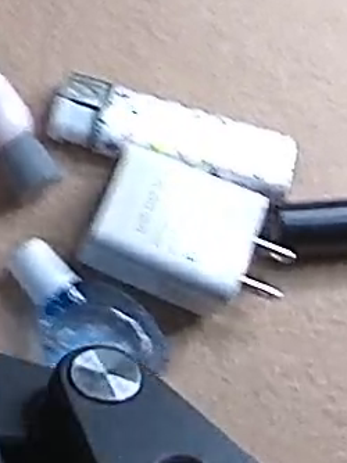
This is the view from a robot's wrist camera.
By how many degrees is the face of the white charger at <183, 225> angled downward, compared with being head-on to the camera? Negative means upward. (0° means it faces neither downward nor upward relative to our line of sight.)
-19
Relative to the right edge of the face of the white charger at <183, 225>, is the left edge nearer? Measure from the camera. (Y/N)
Y
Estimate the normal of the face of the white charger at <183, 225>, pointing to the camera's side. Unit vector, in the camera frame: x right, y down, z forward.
(0.28, -0.31, -0.91)
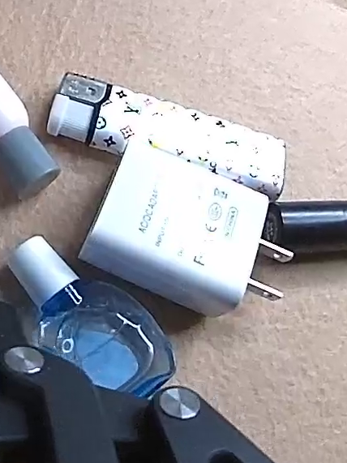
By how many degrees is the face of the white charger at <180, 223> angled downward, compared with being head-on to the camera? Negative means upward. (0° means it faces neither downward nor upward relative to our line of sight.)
-18
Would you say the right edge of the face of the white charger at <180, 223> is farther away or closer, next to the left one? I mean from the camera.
farther away
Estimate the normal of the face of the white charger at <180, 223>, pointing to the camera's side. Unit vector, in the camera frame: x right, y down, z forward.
(0.30, -0.29, -0.91)
